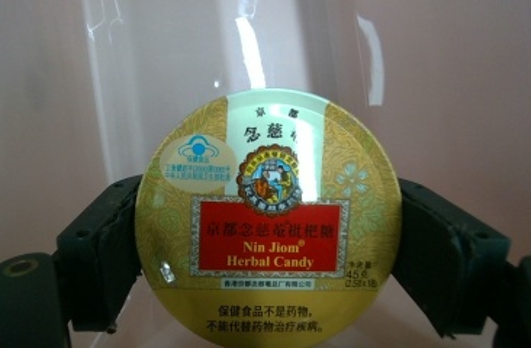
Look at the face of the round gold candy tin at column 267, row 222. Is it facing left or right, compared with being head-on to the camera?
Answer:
right
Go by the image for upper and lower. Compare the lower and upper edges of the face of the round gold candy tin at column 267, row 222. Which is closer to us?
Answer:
upper
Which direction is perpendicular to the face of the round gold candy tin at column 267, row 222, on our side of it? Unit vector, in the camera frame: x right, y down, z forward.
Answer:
x=0.14, y=0.08, z=-0.99
